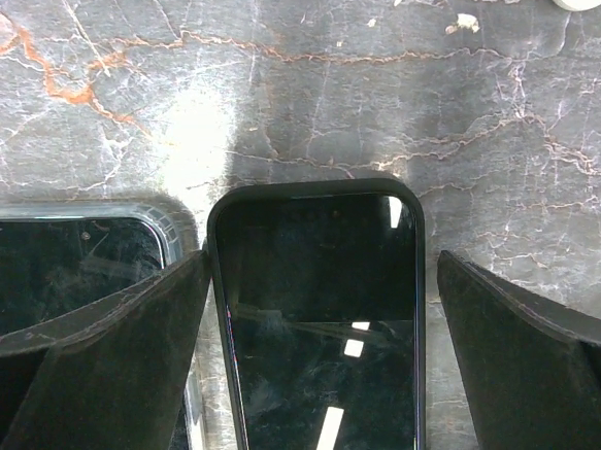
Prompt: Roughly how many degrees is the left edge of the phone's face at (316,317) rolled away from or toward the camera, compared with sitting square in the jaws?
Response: 1 degree toward

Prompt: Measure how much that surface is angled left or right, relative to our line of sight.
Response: 0 degrees

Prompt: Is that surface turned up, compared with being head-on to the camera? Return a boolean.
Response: False

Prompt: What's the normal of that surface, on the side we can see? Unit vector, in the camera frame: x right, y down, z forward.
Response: [-0.05, 0.29, -0.96]

